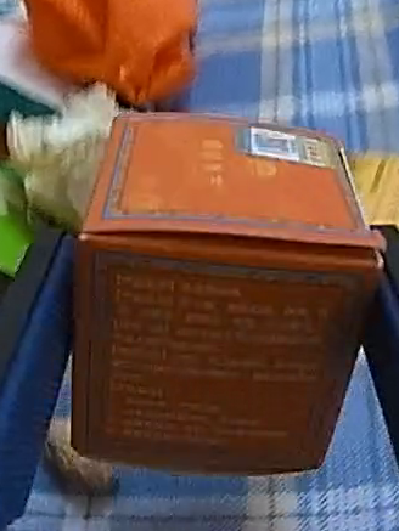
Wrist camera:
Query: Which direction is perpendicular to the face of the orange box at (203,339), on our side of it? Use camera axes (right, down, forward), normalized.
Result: (-0.02, 0.51, -0.86)
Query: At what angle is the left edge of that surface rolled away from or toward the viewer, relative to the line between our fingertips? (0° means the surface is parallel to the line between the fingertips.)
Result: 0 degrees.
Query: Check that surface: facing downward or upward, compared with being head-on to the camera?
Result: Down.
